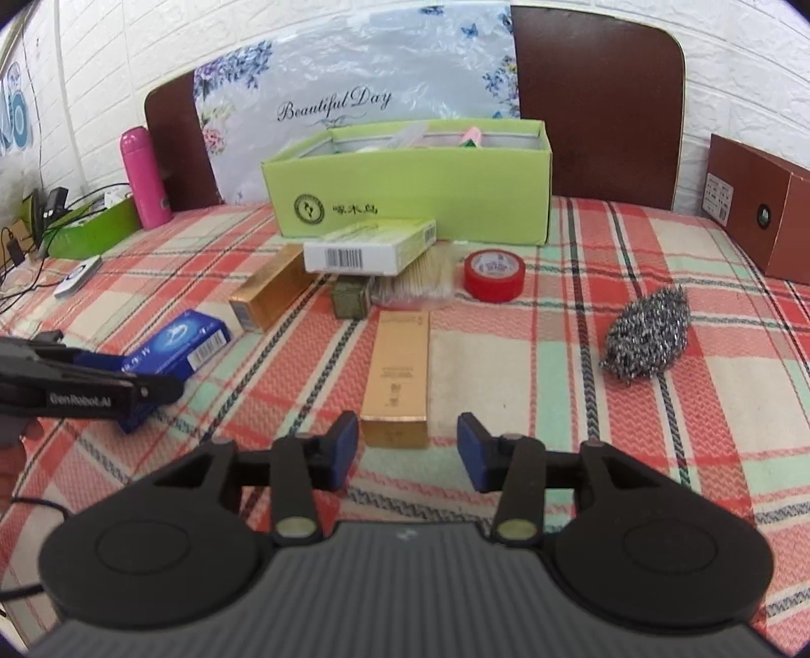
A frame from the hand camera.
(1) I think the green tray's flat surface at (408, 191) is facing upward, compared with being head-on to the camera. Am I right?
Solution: no
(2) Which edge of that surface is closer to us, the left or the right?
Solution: right
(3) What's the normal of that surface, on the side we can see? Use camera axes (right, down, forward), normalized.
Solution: (-0.29, 0.66, -0.69)
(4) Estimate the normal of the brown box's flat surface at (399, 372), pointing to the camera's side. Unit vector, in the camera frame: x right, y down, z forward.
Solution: (-0.08, -0.78, -0.62)
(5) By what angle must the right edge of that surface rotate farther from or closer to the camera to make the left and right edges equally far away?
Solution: turn it farther from the camera by 7°
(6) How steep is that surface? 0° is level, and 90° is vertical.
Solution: 1°
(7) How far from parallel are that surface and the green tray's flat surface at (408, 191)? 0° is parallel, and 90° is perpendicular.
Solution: 87°
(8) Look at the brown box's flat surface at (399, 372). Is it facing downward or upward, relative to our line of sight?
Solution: up
